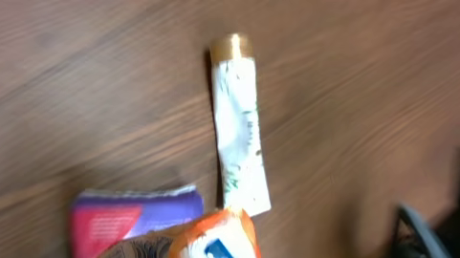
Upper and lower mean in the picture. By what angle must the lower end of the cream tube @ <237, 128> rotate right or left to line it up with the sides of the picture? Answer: turn it 6 degrees left
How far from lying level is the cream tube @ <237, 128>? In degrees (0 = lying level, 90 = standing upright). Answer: 3 degrees
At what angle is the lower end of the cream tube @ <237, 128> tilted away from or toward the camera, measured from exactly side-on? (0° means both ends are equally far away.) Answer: 4 degrees away
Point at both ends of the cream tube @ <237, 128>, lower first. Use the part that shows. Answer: <246, 216> and <228, 34>
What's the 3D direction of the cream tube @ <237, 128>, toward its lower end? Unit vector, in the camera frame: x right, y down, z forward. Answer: x=0.11, y=0.99, z=0.06
